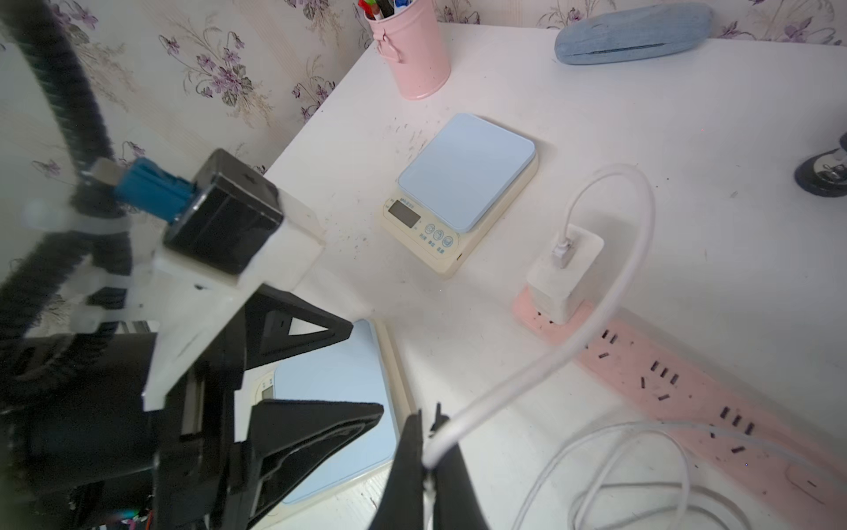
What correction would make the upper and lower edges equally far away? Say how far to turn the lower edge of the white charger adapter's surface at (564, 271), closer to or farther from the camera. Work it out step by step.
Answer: Normal (right, down, forward): x=-0.36, y=-0.41, z=-0.83
Result: turn it farther from the camera by 23°
